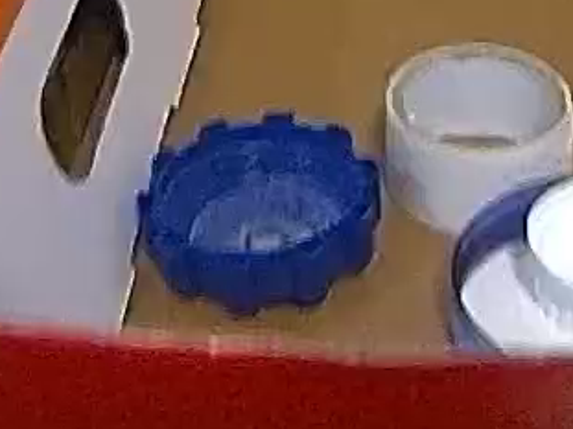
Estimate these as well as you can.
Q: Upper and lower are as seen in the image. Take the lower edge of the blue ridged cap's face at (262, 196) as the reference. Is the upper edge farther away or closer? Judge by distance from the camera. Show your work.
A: Normal (right, down, forward): [-0.10, -0.69, -0.71]
Result: farther away
